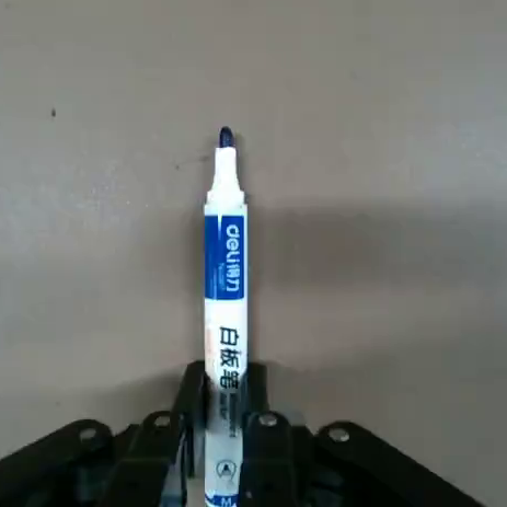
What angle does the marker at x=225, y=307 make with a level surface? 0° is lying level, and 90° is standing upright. 1°
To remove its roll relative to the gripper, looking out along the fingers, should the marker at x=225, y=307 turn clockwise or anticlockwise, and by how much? Turn it anticlockwise by 1°
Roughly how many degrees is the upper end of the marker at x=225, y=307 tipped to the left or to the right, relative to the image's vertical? Right by 1°
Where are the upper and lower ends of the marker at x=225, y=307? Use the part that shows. x=227, y=127 and x=222, y=506
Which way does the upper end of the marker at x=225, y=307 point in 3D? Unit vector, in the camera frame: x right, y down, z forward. x=0.02, y=-1.00, z=-0.04
